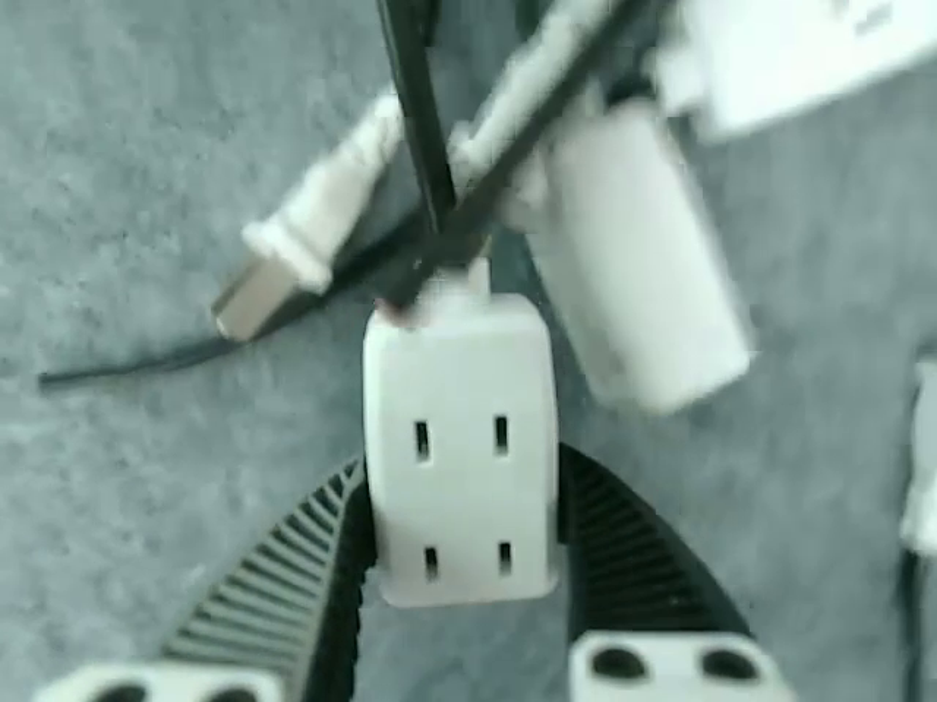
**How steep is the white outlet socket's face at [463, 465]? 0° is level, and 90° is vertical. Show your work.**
Normal (right, down, forward): x=0.02, y=0.30, z=-0.95
Up: x=0.12, y=0.14, z=-0.98
Result: 11°.

